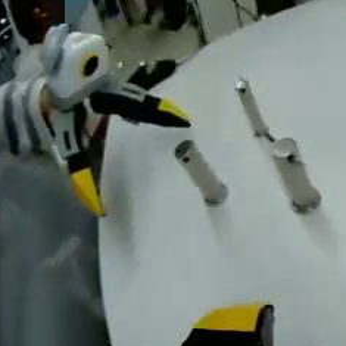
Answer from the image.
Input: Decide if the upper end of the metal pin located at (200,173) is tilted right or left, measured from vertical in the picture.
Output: Left.
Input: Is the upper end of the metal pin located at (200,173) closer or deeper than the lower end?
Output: Closer.
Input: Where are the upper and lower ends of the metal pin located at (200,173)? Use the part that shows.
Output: (180,143) and (222,202)
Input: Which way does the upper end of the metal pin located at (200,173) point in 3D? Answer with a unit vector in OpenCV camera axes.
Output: [-0.53, -0.62, -0.57]
